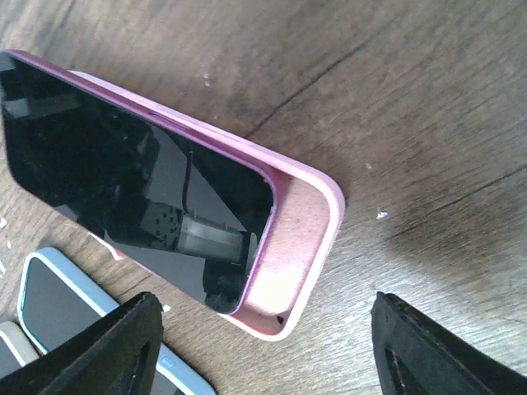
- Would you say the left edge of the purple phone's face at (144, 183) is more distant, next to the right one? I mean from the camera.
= yes
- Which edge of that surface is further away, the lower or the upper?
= lower
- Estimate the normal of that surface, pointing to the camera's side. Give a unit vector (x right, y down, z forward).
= (-0.39, 0.32, -0.86)
